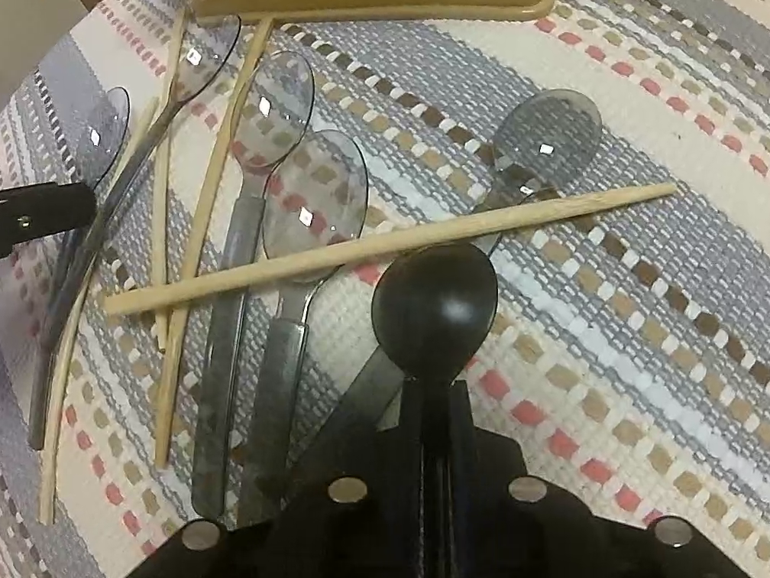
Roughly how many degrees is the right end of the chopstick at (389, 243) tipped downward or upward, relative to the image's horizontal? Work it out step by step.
Ends: right (677, 188); left (106, 312)
Result: up by 12 degrees
